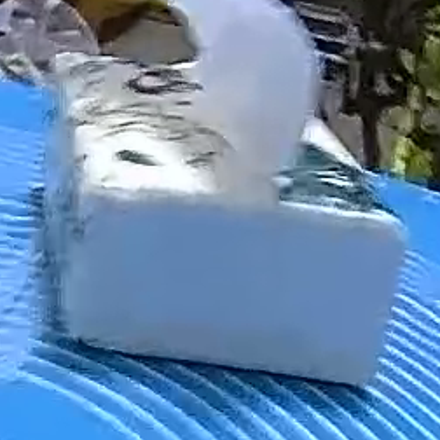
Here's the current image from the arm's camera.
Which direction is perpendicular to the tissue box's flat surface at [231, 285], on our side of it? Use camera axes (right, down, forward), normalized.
[0.16, 0.33, -0.93]
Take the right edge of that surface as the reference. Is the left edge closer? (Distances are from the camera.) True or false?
True.
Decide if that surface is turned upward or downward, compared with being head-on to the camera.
Down.
